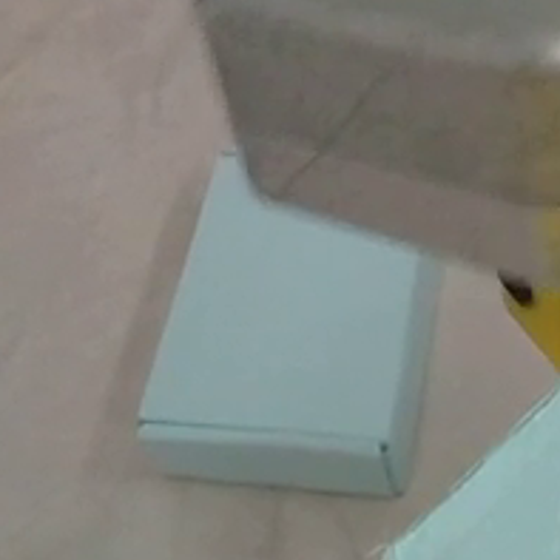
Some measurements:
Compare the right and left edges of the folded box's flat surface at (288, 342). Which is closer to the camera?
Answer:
the right edge
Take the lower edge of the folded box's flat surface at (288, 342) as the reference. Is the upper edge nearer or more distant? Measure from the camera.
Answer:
more distant
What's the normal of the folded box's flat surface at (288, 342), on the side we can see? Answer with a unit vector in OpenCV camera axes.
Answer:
[-0.19, -0.57, -0.80]
